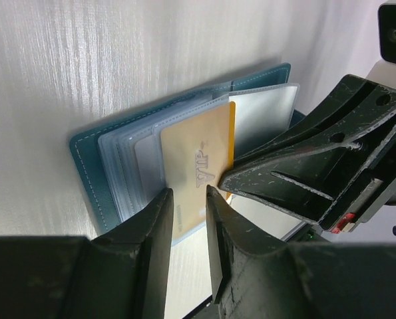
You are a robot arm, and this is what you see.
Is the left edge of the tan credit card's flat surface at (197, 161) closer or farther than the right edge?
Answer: closer
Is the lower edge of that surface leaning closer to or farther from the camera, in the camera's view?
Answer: farther
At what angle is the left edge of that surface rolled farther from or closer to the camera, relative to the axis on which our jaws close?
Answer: 37° closer
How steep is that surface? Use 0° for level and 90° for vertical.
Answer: 4°
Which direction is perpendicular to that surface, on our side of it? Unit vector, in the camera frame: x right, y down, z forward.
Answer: [0.61, 0.41, -0.67]
